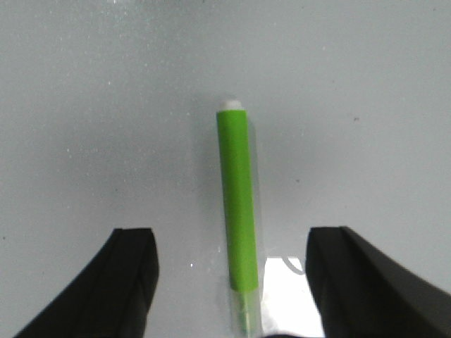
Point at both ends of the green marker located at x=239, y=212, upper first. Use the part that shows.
x=228, y=101 and x=251, y=337
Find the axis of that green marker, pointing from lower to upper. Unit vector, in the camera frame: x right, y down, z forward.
x=-0.10, y=-0.99, z=-0.08
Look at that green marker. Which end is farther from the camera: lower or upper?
Lower
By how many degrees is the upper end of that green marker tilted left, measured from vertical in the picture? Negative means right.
5
